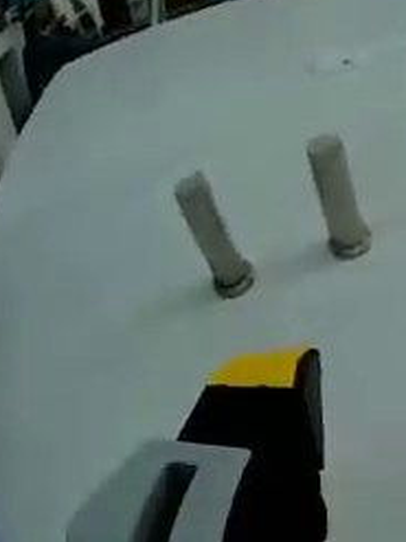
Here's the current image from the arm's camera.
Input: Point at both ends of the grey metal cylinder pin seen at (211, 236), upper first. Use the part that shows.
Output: (185, 178) and (242, 292)
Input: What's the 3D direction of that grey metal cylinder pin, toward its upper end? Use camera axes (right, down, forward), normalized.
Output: x=-0.44, y=-0.69, z=-0.58
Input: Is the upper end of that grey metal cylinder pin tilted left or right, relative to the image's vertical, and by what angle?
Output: 27° left
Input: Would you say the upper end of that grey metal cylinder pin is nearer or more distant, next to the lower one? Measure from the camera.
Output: nearer
